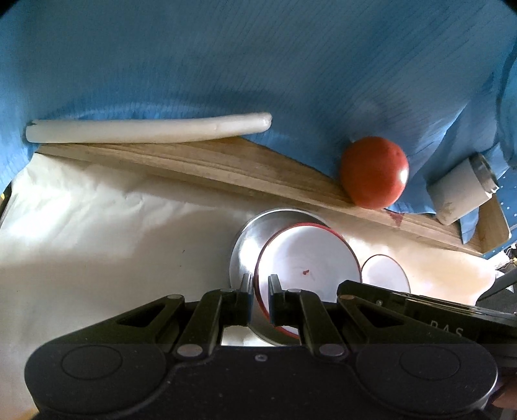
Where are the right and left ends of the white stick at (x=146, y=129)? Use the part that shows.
(x=270, y=135) and (x=25, y=141)
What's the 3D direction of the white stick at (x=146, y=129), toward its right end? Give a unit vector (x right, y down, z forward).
x=0.94, y=-0.02, z=0.35
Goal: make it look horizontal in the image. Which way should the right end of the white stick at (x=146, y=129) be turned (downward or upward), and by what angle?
Turn it 1° down
